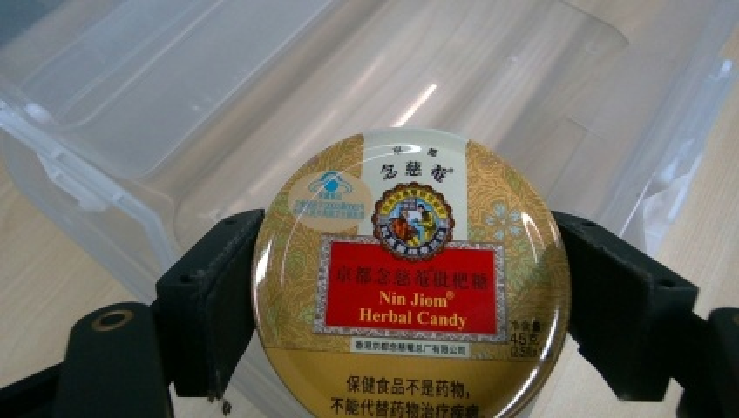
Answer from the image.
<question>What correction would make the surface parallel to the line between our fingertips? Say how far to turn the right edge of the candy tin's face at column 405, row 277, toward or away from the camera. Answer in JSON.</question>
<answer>{"turn": "none", "degrees": 0}</answer>
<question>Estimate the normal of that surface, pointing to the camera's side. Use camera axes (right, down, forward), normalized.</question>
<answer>[-0.01, -0.22, -0.98]</answer>
